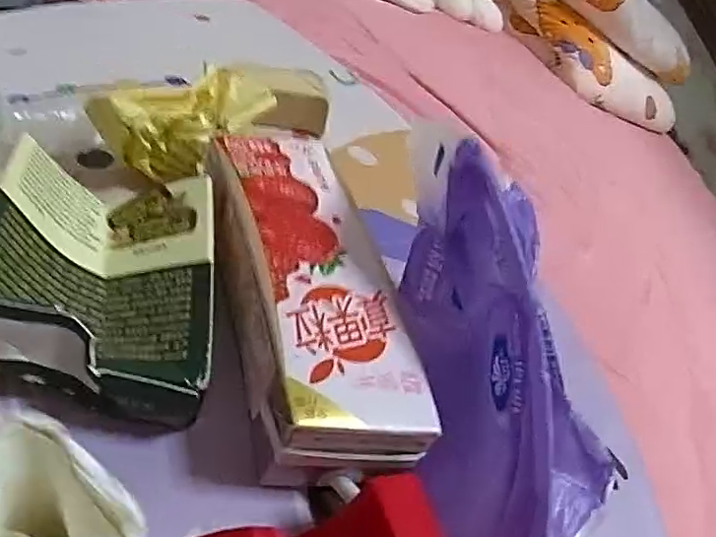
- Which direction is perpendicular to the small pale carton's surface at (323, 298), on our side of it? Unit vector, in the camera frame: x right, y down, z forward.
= [0.34, -0.70, -0.63]
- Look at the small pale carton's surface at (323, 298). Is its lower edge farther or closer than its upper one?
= closer
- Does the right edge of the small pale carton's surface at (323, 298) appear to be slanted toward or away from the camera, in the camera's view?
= away from the camera
